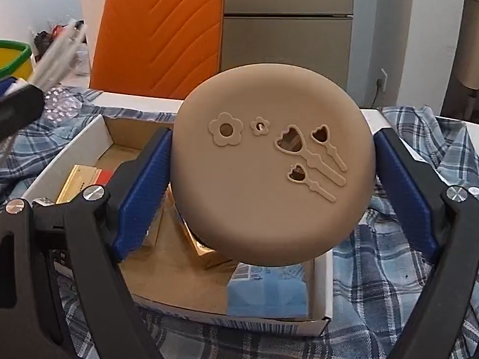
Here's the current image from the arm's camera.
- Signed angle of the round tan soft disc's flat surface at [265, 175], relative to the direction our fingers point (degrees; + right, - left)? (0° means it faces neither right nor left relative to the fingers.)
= 1
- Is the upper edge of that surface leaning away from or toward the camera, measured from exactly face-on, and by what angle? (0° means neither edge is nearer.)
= away by 6°
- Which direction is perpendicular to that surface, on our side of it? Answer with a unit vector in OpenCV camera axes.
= [-0.09, -0.09, -0.99]
